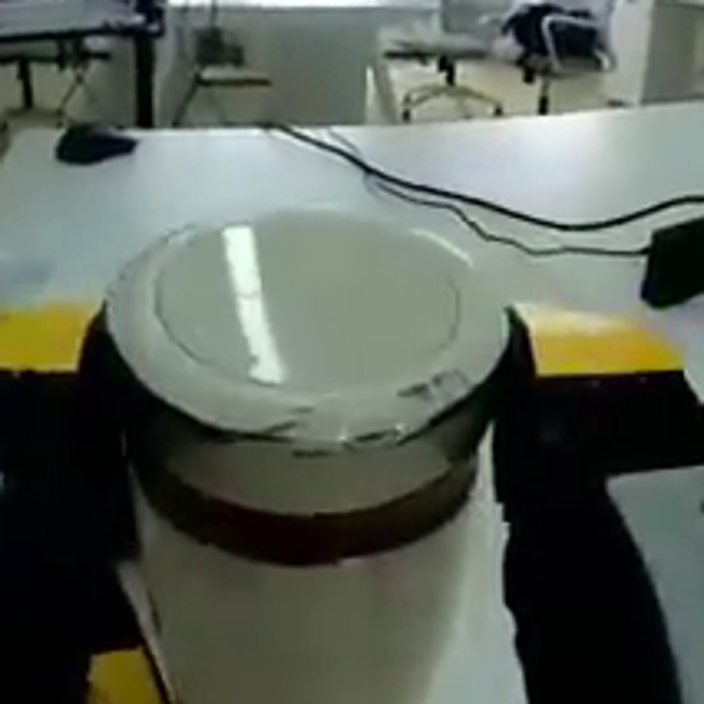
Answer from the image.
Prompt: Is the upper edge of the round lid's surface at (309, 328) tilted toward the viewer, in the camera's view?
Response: No

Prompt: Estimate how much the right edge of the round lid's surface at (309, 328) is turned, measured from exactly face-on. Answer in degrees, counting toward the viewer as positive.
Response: -5

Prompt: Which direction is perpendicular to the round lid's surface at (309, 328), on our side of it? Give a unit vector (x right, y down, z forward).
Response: [0.09, -0.69, -0.72]

